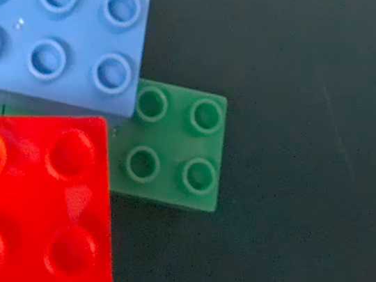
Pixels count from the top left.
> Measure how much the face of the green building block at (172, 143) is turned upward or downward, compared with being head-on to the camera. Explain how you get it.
Normal (right, down, forward): (0.39, -0.05, -0.92)
Result: 3 deg up
